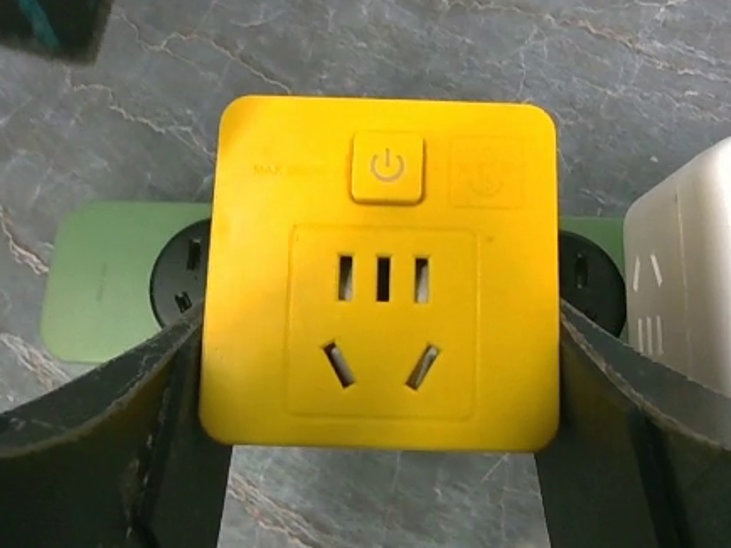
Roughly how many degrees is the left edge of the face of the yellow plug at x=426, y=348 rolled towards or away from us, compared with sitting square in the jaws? Towards by 1°.
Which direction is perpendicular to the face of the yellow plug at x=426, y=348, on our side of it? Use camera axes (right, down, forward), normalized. x=-0.02, y=-0.11, z=-0.99
